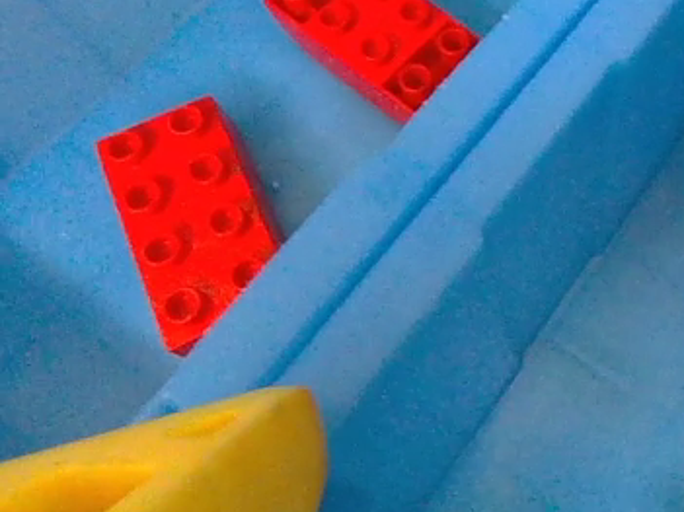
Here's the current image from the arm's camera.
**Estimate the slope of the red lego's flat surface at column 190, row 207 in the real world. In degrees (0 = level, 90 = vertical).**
1 degree

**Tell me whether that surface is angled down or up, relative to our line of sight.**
up

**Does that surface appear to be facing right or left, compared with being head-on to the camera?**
left

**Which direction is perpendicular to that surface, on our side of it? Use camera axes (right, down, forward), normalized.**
(-0.23, -0.29, -0.93)

